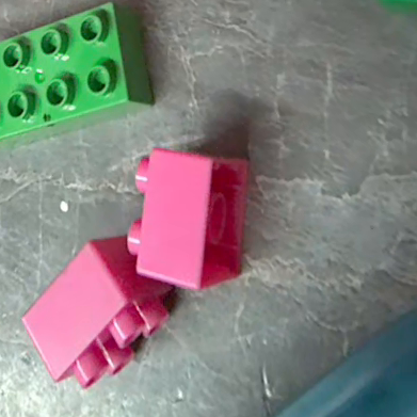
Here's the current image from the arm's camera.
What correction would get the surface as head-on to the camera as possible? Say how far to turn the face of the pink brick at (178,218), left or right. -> Turn it right by 23°.
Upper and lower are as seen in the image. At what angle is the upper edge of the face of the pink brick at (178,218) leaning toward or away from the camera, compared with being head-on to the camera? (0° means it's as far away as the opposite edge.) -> Toward the camera by 2°.
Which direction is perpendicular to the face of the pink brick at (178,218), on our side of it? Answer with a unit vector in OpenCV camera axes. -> (-0.35, 0.03, -0.94)
